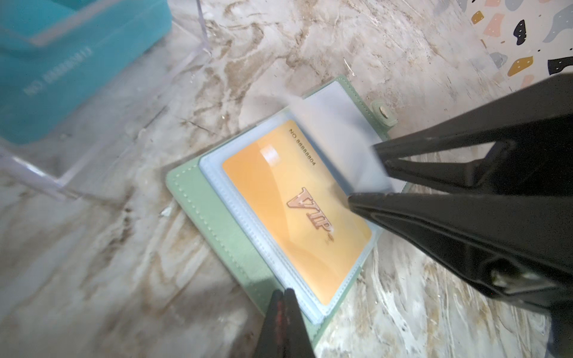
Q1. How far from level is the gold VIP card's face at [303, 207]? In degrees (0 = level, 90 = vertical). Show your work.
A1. Normal (right, down, forward): [0.43, -0.33, -0.84]
Up: [0.44, -0.34, -0.83]
Result: 1°.

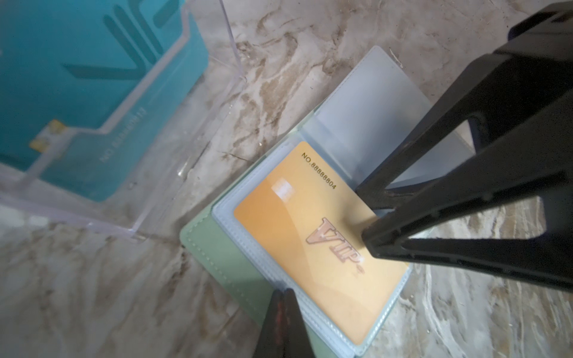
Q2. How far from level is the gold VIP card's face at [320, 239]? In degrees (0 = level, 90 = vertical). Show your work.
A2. Normal (right, down, forward): [0.20, -0.25, -0.95]
Up: [0.25, -0.29, -0.93]
Result: 4°.

